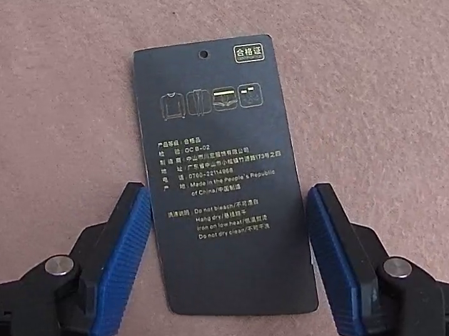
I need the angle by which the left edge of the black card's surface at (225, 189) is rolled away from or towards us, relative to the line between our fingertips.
0 degrees

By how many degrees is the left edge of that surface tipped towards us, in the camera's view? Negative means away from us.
0

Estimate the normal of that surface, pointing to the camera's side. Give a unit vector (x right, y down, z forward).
(0.00, -0.04, -1.00)

